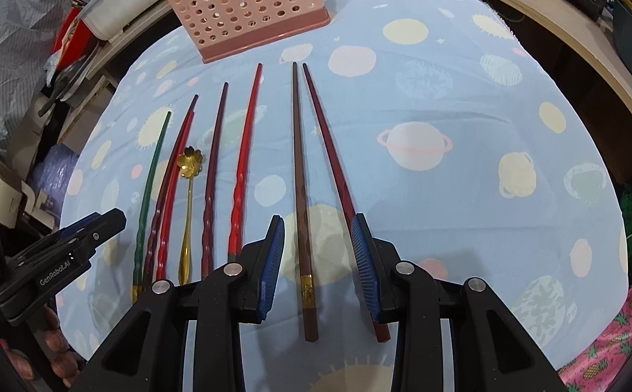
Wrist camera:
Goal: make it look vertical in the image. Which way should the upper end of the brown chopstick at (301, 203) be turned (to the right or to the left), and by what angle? Turn it right by 4°
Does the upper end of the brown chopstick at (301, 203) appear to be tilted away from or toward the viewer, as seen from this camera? Away
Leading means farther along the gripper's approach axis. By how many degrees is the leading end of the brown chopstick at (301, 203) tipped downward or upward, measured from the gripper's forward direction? Up by 42°
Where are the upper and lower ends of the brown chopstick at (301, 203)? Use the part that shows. (294, 62) and (312, 342)
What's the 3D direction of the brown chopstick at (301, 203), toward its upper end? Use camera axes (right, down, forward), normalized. [-0.08, -0.90, 0.42]
